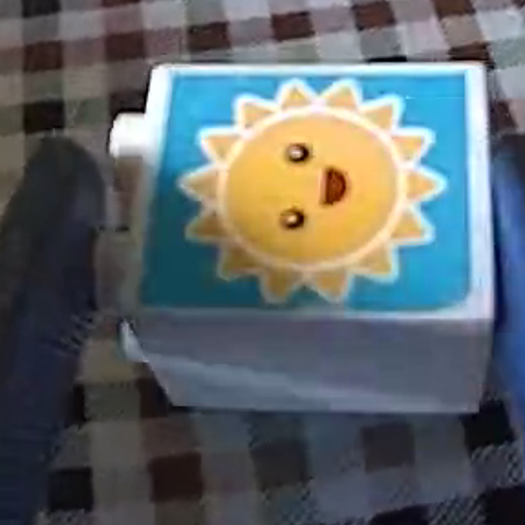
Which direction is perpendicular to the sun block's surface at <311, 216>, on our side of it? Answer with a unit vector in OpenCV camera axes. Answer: [-0.09, -0.41, -0.91]
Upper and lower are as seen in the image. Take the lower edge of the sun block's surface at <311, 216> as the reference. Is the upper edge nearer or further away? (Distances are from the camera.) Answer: Further away
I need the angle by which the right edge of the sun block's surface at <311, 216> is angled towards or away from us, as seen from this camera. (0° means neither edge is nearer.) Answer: Towards by 3°
